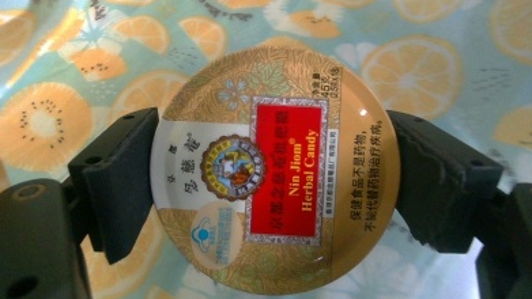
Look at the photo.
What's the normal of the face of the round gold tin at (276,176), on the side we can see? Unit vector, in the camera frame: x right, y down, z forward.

x=0.05, y=-0.04, z=-1.00

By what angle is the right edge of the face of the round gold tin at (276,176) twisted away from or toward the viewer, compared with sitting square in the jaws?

0 degrees

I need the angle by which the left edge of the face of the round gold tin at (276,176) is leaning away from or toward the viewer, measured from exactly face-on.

5 degrees toward

